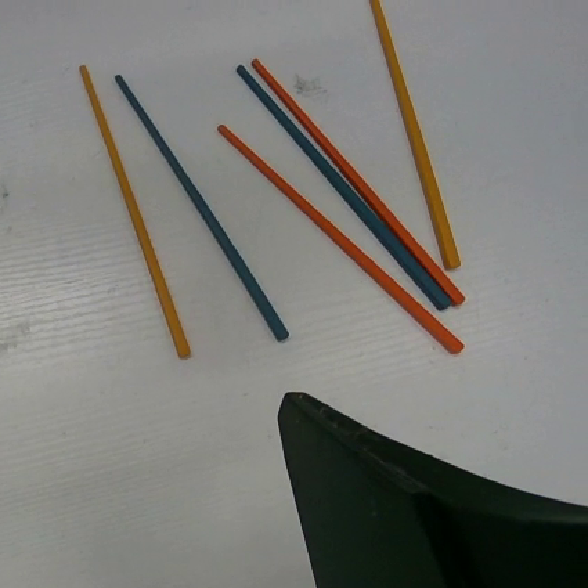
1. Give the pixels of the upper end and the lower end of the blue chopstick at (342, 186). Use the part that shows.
(237, 67) and (446, 307)
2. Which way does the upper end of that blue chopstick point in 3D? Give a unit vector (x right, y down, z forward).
x=-0.63, y=-0.78, z=0.02
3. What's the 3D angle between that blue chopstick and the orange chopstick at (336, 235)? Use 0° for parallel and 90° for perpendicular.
6°
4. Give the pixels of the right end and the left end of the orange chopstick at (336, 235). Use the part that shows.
(459, 352) and (219, 126)
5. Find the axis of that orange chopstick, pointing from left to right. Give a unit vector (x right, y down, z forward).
x=0.71, y=0.71, z=0.01
